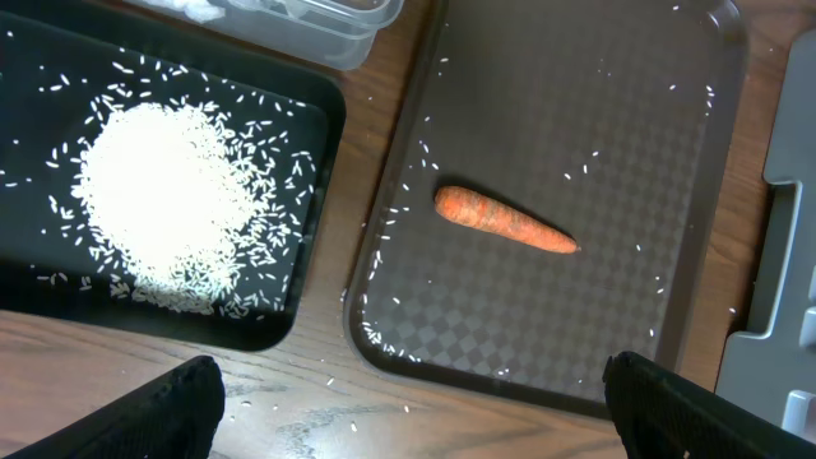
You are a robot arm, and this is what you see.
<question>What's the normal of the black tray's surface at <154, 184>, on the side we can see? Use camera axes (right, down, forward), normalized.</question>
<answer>(0.22, -0.02, -0.98)</answer>
